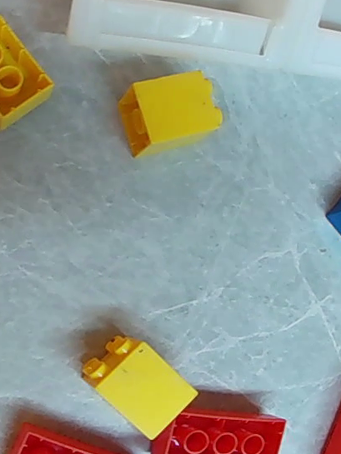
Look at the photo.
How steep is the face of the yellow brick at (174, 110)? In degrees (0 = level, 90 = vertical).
1 deg
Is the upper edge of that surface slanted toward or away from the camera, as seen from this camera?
Away from the camera
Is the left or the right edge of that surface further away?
The right edge
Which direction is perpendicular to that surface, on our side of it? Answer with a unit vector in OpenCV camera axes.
[0.34, -0.10, -0.94]
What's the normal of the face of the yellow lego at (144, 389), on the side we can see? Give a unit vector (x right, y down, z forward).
[0.32, -0.11, -0.94]
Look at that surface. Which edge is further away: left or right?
The right edge
